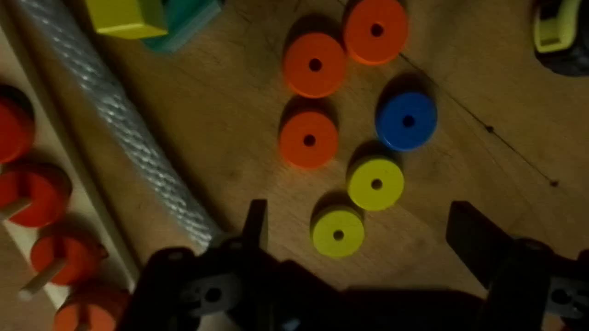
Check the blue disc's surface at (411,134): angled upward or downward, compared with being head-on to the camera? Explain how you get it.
Normal (right, down, forward): (0.04, 0.29, -0.96)
Result: Downward.
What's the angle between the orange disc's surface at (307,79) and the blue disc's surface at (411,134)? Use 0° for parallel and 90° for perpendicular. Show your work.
Normal (right, down, forward): (0.09, 0.29, -0.95)
Other normal: (0.04, 0.29, -0.96)
Result: 3 degrees.
